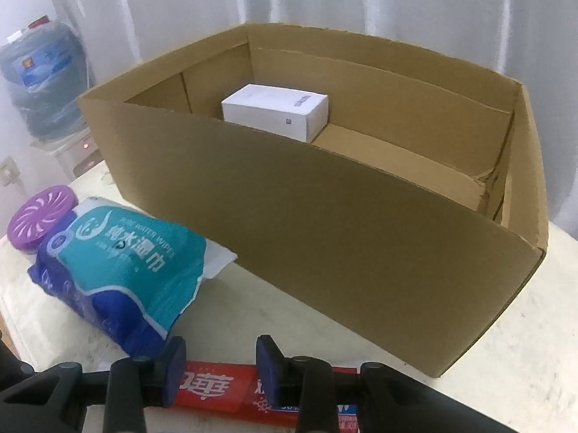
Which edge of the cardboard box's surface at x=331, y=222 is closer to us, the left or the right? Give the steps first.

Normal (right, down, forward): x=-0.55, y=0.58, z=-0.59
Result: The right edge.

